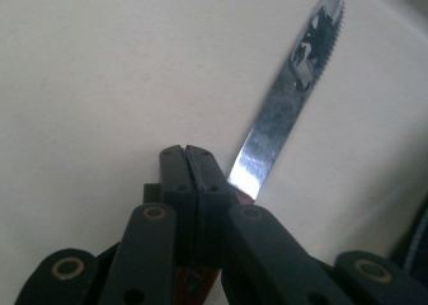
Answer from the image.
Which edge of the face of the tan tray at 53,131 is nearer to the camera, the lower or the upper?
The lower edge
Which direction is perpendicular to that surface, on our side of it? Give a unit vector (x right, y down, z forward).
(0.11, -0.16, -0.98)
